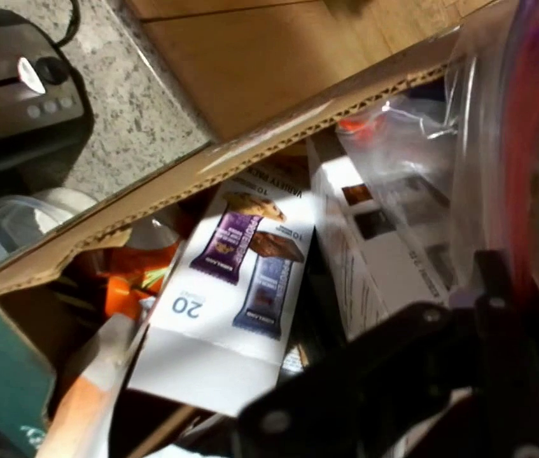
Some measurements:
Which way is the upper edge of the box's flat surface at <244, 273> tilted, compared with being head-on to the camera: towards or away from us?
Away from us.
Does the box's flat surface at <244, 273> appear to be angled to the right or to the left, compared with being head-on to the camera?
To the right.
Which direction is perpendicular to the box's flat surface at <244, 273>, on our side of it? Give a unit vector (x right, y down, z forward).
(0.35, -0.61, -0.71)
